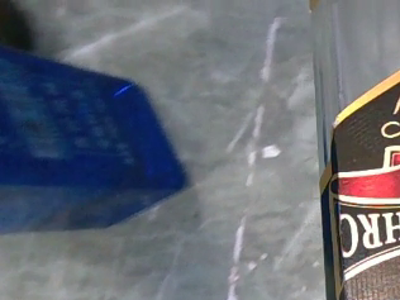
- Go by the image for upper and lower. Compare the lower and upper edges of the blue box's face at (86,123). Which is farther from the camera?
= the upper edge
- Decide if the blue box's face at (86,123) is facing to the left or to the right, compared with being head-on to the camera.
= to the right
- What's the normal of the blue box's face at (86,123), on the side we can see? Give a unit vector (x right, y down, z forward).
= (0.72, -0.46, -0.52)
